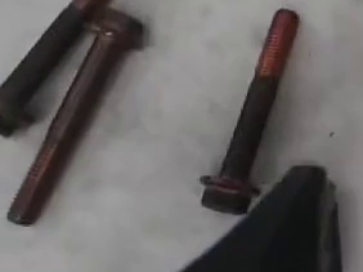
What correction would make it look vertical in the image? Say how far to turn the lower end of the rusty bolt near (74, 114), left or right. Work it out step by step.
Ends: lower (18, 224); upper (126, 14)
Result: turn it right by 27 degrees
